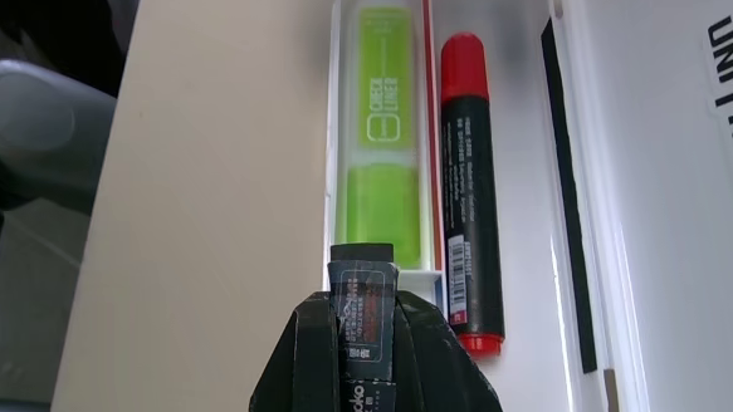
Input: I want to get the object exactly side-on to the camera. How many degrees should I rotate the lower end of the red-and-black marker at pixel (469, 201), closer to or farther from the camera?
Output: Turn it 28° farther from the camera.
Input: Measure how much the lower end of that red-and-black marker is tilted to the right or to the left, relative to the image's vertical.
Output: 3° to the right.
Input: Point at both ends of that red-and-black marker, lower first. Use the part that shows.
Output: (476, 357) and (461, 33)
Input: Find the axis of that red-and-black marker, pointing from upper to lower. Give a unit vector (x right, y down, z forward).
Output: [-0.01, 0.90, -0.43]
